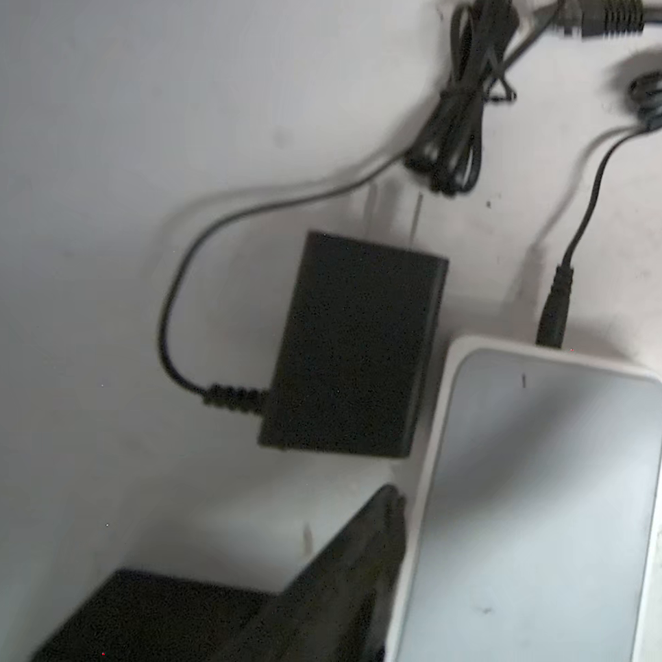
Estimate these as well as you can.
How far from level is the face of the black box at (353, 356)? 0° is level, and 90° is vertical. 0°.
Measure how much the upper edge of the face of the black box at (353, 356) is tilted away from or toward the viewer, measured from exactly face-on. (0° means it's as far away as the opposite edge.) Toward the viewer by 8°.
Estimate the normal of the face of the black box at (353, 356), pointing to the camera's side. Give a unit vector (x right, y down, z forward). x=-0.17, y=0.09, z=-0.98
